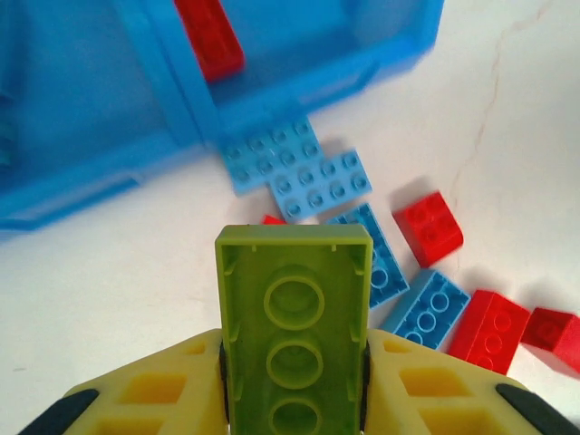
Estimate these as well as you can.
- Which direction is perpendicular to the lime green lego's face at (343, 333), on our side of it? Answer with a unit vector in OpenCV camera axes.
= [-0.04, 0.18, -0.98]
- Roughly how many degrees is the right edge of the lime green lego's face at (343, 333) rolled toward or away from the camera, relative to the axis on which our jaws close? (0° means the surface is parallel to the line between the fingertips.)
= 2 deg toward
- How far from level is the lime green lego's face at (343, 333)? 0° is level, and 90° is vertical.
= 19 deg
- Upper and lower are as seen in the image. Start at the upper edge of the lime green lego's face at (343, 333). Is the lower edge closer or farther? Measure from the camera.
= Farther
